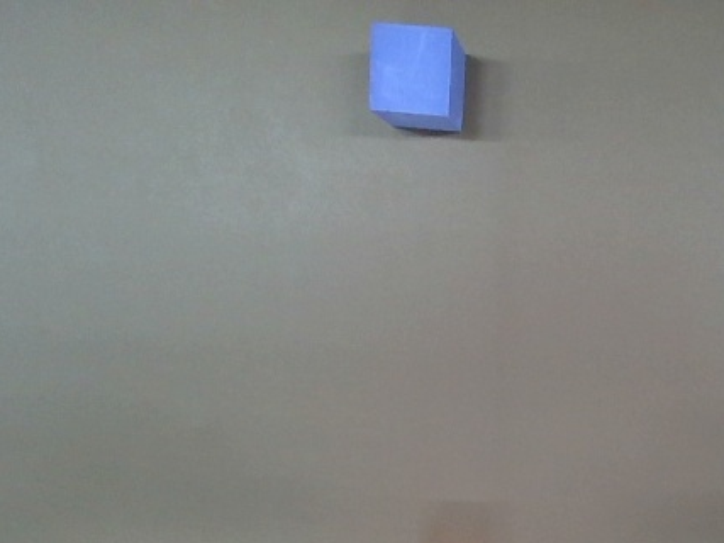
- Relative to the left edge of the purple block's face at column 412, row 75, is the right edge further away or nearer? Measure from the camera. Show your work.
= Normal (right, down, forward): [-0.31, 0.02, -0.95]
Result: nearer
